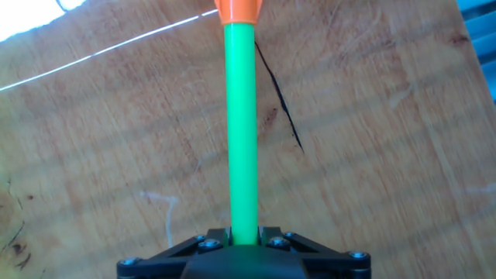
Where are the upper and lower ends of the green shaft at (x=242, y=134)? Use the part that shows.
(x=239, y=23) and (x=246, y=244)
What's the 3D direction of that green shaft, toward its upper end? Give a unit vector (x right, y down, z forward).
x=-0.03, y=-1.00, z=-0.08
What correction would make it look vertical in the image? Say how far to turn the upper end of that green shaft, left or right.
turn it 2° right
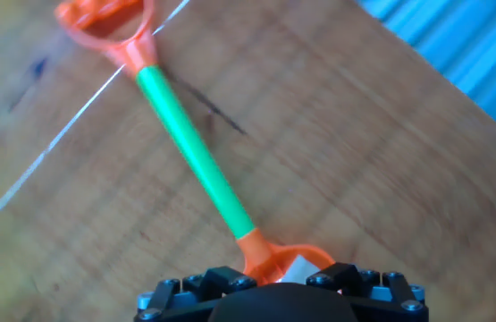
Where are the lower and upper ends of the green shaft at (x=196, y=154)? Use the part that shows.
(x=246, y=234) and (x=143, y=68)
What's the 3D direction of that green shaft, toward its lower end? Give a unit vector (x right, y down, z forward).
x=0.53, y=0.85, z=-0.08
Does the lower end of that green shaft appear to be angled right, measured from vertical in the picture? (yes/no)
yes
